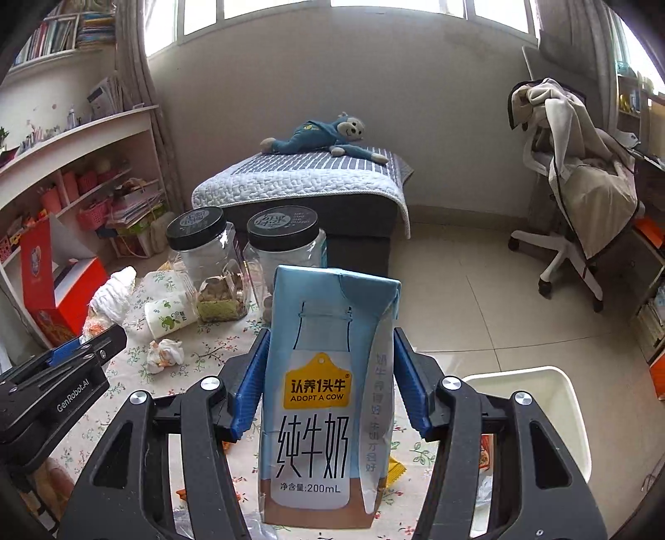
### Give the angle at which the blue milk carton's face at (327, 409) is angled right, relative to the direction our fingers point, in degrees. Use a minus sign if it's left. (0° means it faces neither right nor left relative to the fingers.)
15

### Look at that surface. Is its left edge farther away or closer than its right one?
closer

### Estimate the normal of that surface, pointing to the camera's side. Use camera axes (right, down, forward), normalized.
(0.22, -0.35, -0.91)

